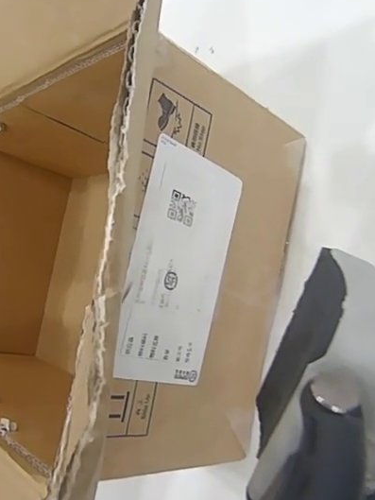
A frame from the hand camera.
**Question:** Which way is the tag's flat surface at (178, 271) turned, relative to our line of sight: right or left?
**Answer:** right

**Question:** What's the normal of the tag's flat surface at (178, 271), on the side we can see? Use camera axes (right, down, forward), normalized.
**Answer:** (0.74, 0.08, -0.66)

